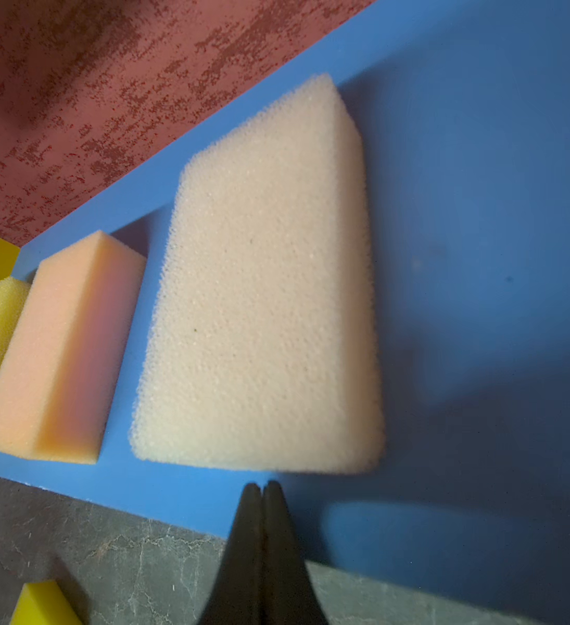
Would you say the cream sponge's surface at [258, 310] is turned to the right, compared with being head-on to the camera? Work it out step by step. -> Normal (right, down, forward): (-0.52, -0.36, -0.77)
Result: No
